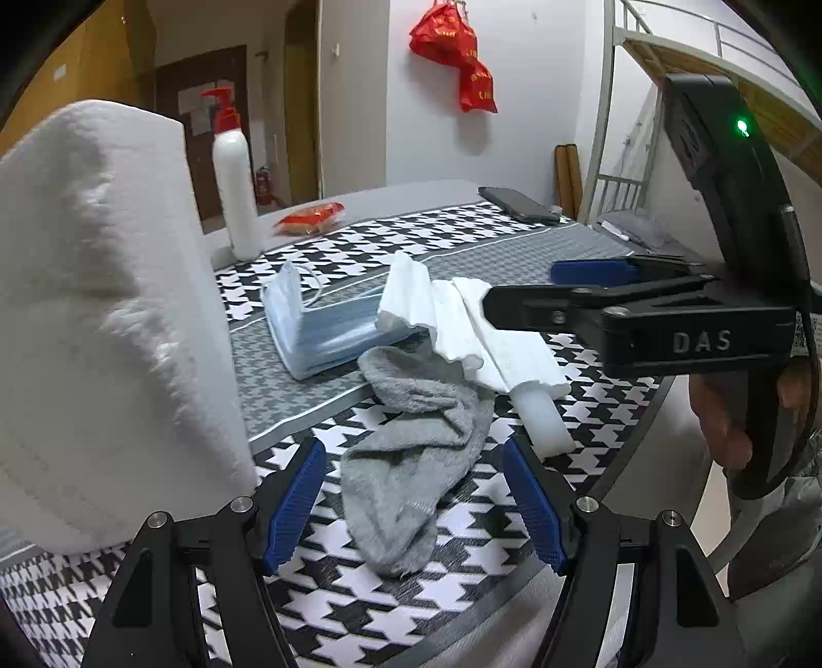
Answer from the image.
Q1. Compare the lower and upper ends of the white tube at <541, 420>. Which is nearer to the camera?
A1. lower

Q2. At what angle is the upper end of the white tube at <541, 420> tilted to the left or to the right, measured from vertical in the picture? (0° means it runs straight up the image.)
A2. 25 deg left

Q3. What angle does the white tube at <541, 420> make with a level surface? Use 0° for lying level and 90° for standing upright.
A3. 3 deg

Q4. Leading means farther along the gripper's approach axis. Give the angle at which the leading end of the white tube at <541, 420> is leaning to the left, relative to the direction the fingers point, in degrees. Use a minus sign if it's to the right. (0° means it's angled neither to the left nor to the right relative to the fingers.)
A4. 12

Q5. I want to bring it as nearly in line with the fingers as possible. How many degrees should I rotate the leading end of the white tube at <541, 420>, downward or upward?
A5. turn it 32 deg down

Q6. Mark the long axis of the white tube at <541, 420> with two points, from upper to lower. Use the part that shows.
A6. <523, 382> and <558, 459>

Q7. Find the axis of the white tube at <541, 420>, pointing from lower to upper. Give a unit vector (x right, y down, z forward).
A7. (-0.18, -0.67, 0.72)

